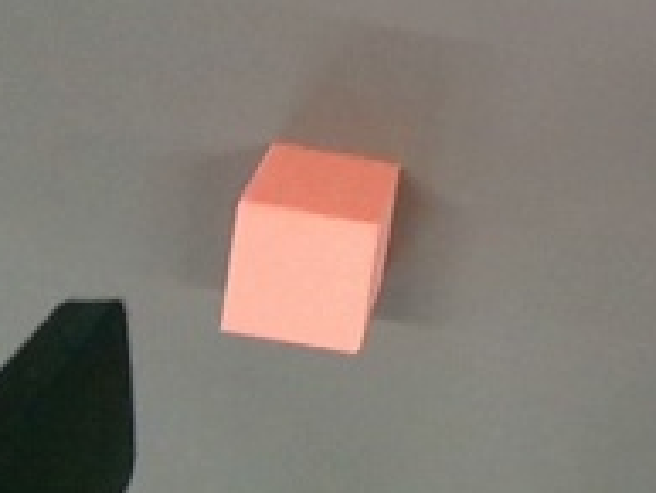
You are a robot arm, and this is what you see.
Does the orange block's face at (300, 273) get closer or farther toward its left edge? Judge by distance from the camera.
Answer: farther
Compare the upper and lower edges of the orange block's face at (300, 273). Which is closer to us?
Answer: upper
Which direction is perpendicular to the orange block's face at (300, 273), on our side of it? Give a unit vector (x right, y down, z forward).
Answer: (-0.16, 0.43, -0.89)
